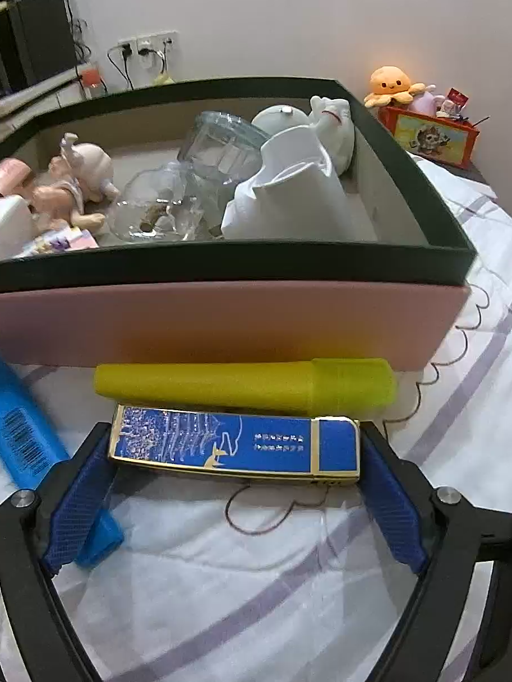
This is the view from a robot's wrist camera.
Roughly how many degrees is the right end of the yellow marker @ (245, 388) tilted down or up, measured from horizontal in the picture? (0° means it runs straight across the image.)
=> Down by 2 deg.
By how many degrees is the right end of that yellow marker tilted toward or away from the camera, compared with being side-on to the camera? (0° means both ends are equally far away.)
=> Toward by 7 deg.
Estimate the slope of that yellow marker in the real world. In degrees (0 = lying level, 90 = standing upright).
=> 2 deg.
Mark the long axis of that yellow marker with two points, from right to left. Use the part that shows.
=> (397, 389) and (93, 380)
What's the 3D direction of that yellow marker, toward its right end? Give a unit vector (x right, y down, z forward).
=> (1.00, 0.01, -0.08)
